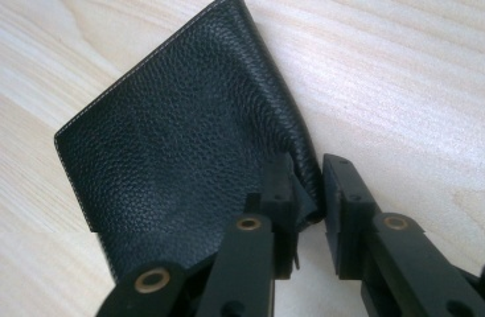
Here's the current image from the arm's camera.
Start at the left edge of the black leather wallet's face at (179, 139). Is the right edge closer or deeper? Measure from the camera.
Closer

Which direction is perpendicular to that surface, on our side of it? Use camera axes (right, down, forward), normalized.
[-0.34, 0.02, -0.94]

